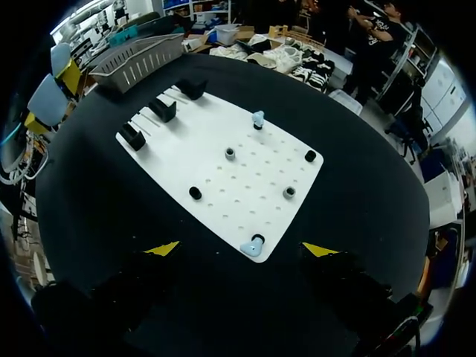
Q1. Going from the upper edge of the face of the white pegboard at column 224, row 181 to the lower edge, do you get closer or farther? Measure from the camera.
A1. closer

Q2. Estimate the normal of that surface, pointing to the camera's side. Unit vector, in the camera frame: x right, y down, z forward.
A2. x=0.01, y=-0.39, z=-0.92

